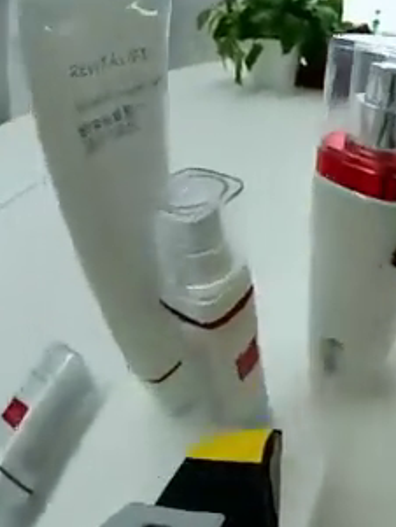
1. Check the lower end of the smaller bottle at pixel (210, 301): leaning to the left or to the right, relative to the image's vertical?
right
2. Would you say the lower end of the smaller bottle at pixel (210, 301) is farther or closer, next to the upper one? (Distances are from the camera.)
farther
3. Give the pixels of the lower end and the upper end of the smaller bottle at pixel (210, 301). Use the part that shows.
(253, 427) and (182, 170)
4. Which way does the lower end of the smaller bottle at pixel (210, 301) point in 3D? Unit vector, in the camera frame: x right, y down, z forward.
(0.21, 0.83, 0.52)
